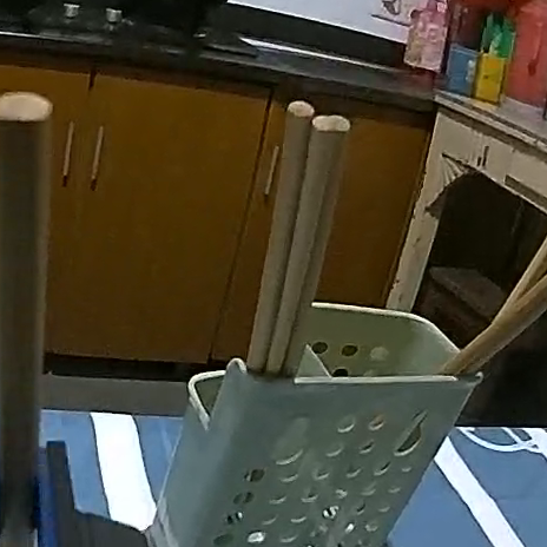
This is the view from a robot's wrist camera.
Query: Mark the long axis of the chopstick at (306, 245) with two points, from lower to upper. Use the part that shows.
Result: (276, 376) and (330, 114)
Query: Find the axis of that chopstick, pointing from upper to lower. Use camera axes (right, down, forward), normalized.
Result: x=-0.12, y=0.68, z=0.72
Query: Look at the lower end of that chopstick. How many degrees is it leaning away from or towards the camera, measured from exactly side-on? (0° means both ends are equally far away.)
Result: 46° away
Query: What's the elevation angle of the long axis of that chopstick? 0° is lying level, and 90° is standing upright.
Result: 63°
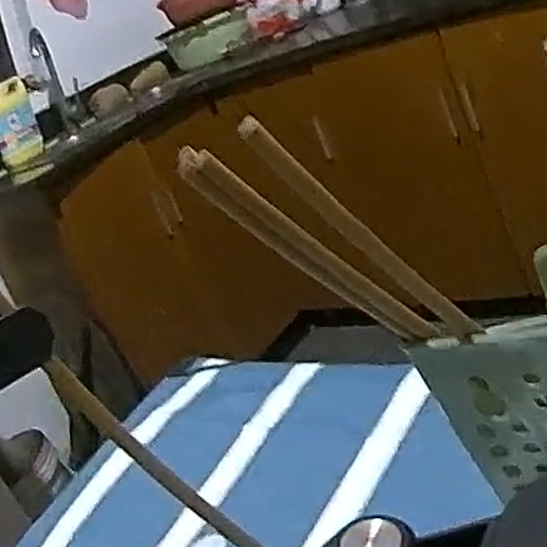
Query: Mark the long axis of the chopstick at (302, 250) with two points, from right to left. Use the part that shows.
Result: (432, 342) and (180, 150)
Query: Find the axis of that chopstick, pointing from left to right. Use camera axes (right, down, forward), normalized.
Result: x=0.79, y=0.53, z=0.32
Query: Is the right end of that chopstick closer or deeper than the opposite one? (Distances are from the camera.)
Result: Deeper
